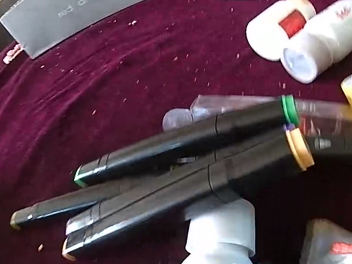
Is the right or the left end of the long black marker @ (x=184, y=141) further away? Left.
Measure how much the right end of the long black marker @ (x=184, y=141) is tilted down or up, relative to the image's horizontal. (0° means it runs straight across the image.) 18° up.
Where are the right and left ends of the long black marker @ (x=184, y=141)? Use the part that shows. (x=296, y=109) and (x=74, y=180)
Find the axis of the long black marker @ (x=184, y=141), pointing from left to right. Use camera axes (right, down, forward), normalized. [0.82, -0.28, -0.49]
